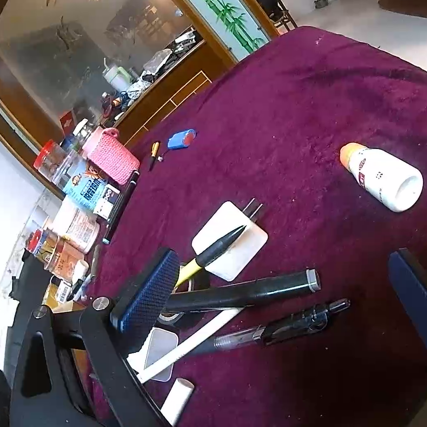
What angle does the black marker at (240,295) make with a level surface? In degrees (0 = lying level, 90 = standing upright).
10°

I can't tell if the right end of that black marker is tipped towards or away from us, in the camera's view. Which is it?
towards

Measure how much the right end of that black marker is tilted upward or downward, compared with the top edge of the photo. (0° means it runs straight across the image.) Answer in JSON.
{"direction": "up", "degrees": 10}

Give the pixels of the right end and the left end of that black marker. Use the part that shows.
(319,278) and (160,305)

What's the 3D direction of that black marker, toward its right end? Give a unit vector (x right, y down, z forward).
[0.83, -0.28, -0.48]

